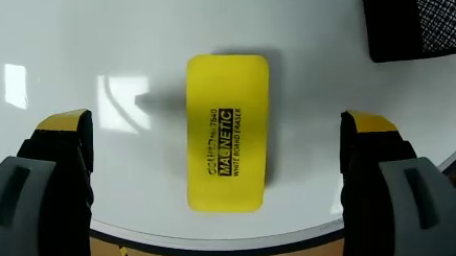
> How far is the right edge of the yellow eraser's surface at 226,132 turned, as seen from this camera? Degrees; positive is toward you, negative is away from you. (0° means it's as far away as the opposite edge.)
2
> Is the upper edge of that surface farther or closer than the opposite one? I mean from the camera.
Closer.
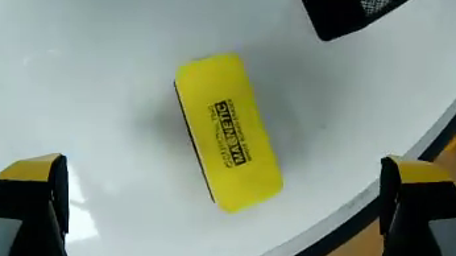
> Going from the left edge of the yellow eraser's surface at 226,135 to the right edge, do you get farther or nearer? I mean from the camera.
Farther.
